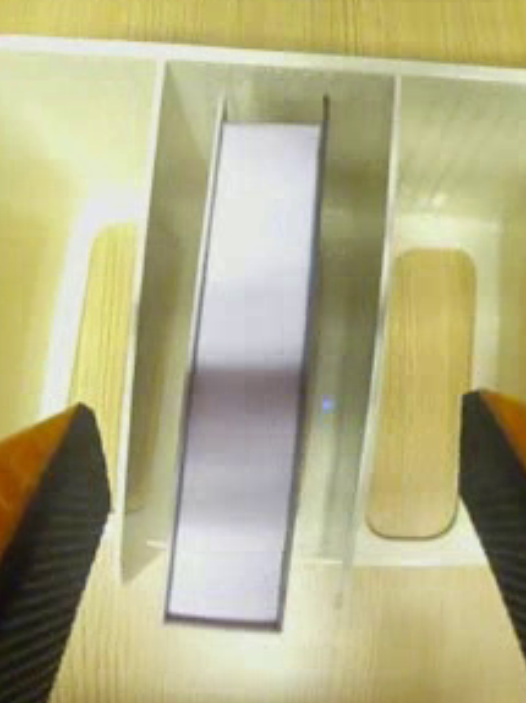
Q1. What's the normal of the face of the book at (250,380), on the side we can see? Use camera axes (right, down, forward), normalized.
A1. x=-0.22, y=-0.14, z=-0.97

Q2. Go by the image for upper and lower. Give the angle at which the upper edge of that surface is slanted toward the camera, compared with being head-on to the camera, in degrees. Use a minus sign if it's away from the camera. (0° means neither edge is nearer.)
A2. -6

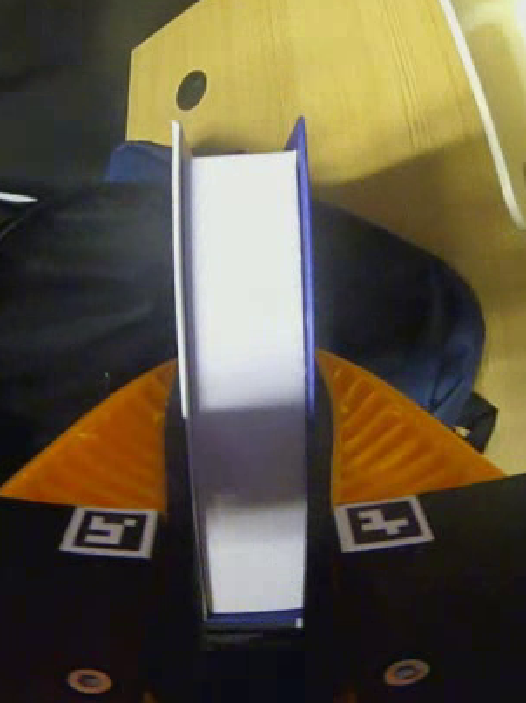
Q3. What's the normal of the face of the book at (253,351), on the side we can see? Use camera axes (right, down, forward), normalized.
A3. x=0.03, y=0.11, z=-0.99

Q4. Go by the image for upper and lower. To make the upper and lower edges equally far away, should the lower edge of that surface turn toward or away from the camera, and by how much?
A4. Turn it 6 degrees toward the camera

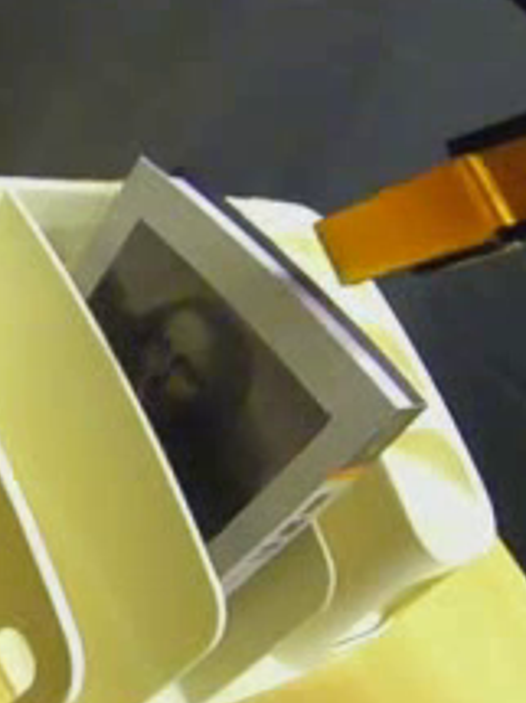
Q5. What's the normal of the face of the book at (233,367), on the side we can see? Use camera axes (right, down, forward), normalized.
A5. x=-0.59, y=0.03, z=-0.81

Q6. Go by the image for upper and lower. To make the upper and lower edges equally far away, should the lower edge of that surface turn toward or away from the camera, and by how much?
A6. Turn it 3 degrees toward the camera

